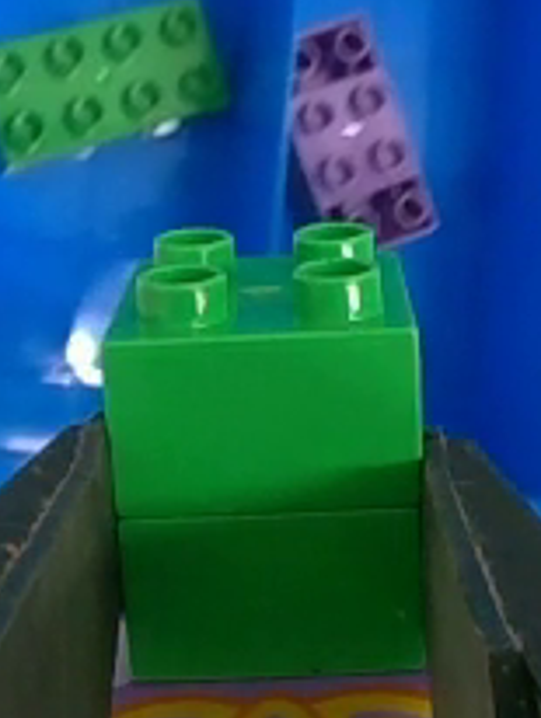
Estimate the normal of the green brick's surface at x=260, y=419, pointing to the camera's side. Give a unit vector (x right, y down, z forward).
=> [0.00, 0.31, -0.95]
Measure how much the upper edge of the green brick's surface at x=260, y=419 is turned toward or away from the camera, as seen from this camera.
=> 21 degrees toward
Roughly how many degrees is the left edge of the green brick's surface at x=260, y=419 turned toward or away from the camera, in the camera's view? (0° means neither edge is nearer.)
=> 1 degree away
